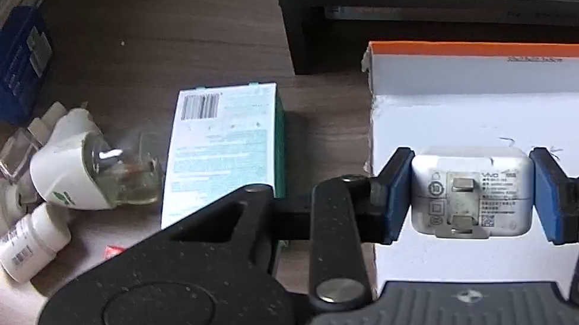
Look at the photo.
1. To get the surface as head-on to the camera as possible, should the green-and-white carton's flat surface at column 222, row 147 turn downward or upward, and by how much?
turn it 33 degrees down
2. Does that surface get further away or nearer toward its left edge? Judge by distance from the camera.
further away
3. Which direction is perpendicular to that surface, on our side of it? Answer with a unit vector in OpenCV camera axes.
(-0.19, -0.49, -0.85)
